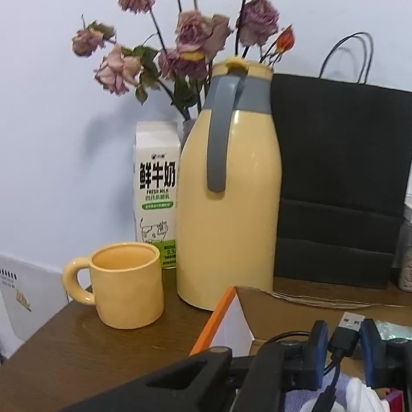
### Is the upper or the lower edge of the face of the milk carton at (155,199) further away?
Lower.

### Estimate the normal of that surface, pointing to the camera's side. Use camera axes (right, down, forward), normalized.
[0.24, 0.20, -0.95]

